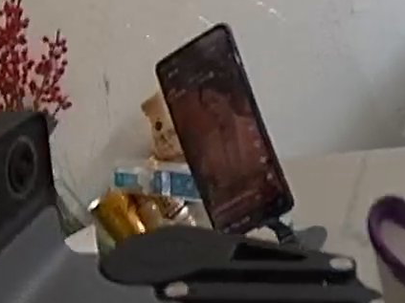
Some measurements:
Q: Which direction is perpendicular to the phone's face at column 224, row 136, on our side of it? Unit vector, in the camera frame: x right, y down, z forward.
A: x=-0.47, y=0.10, z=-0.88
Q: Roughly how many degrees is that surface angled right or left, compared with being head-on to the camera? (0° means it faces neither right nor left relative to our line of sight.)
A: Left by 26°
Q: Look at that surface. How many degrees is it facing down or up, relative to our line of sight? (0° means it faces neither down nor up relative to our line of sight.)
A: Down by 5°
